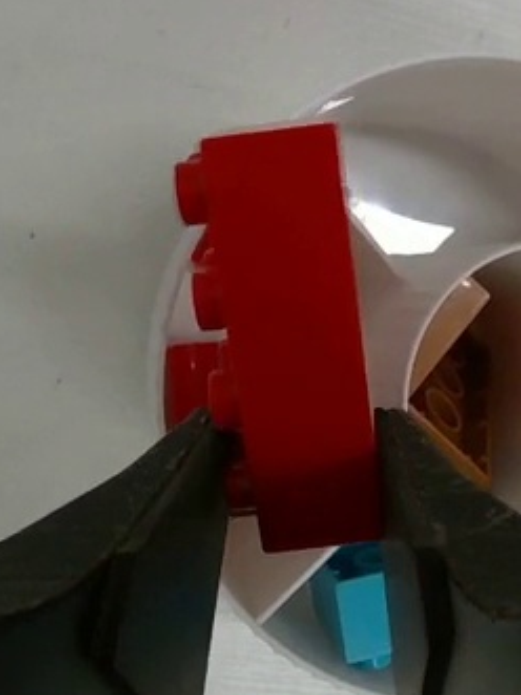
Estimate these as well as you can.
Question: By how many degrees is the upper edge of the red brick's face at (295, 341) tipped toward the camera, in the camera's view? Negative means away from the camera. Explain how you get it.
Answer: Normal (right, down, forward): [-0.07, 0.24, -0.97]
Result: 14

